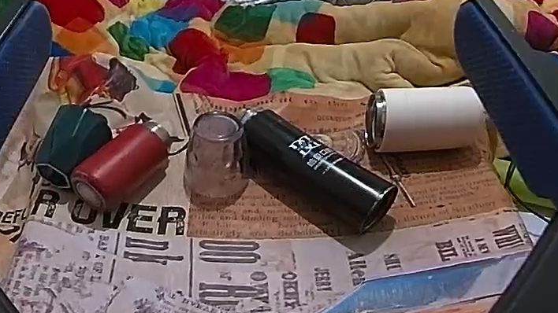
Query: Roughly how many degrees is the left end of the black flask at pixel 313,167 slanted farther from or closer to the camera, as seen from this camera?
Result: 25 degrees farther
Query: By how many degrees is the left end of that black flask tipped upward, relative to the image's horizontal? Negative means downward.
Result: 32
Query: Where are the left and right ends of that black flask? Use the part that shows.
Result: 240,119 and 388,212
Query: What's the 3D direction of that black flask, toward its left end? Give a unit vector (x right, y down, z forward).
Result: x=-0.71, y=-0.52, z=0.47
